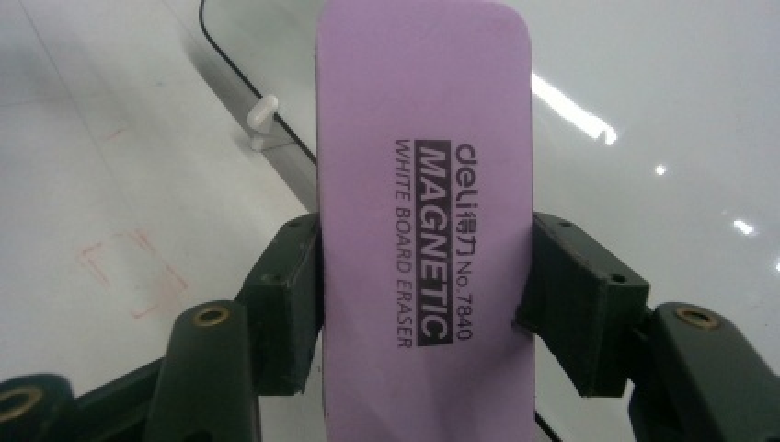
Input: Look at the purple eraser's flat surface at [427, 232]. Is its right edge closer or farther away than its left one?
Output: farther away
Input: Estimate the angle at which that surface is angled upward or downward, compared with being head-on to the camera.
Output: downward by 5°
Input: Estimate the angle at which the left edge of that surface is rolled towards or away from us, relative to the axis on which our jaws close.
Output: towards us by 5°
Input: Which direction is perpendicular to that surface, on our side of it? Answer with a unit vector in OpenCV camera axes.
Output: (0.09, 0.06, -0.99)
